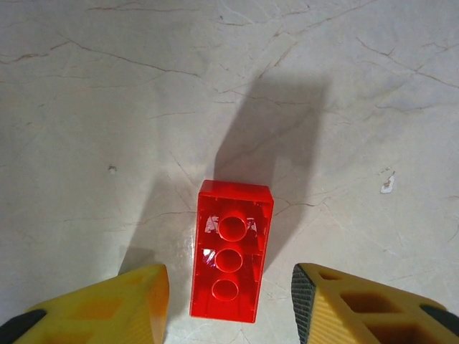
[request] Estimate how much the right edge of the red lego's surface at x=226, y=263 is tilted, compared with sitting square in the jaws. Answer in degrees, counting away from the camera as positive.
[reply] 0
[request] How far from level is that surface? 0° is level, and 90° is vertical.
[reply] 2°.
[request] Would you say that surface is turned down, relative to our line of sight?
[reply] Yes.
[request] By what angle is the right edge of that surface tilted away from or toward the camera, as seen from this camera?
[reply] 0°.
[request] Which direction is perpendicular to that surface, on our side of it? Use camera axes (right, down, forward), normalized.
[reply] [0.01, 0.25, -0.97]
